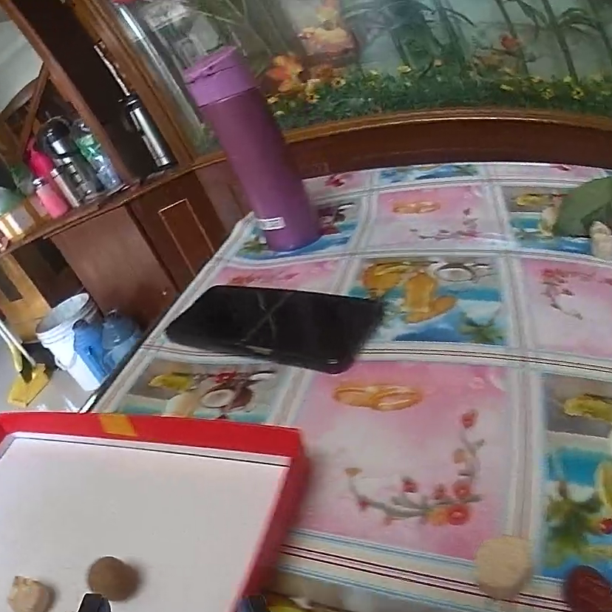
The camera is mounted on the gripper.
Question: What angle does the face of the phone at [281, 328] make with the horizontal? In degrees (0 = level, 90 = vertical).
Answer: 3 degrees

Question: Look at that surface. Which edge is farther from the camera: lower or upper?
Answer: the upper edge

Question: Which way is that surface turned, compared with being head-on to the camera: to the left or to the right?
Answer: to the left

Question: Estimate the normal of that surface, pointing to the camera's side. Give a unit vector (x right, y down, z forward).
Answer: x=-0.23, y=-0.82, z=-0.52

